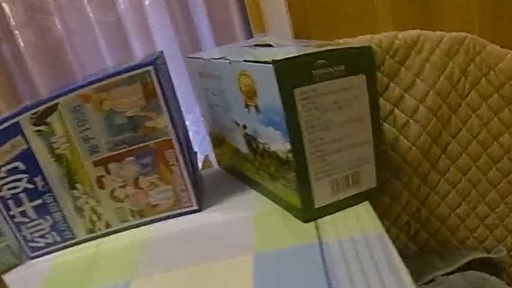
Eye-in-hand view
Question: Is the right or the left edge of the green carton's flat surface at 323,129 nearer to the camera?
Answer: the left edge

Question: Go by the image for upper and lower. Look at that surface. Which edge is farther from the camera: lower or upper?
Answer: the lower edge

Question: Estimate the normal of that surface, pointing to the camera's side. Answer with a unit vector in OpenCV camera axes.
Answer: (0.43, 0.22, -0.88)

